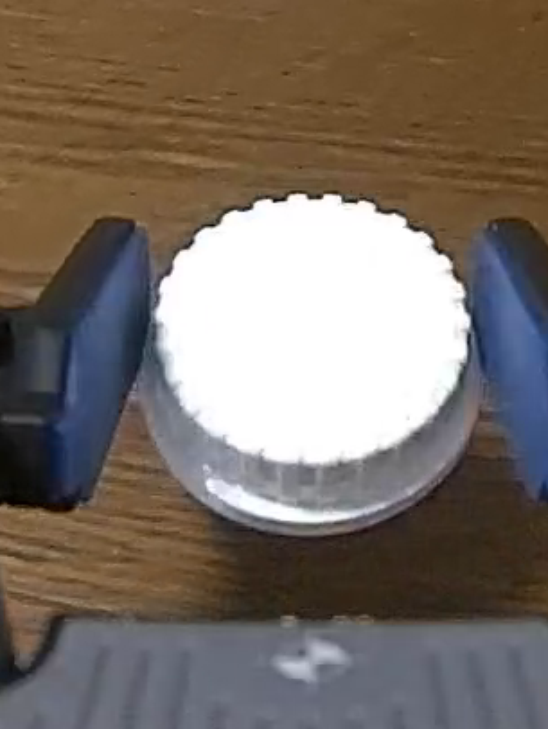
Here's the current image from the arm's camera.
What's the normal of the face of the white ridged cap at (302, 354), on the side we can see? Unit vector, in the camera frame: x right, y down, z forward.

(-0.02, -0.40, -0.92)

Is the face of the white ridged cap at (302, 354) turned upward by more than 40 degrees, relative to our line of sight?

No.

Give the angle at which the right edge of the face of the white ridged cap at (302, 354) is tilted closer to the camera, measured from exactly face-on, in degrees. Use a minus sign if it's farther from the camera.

0

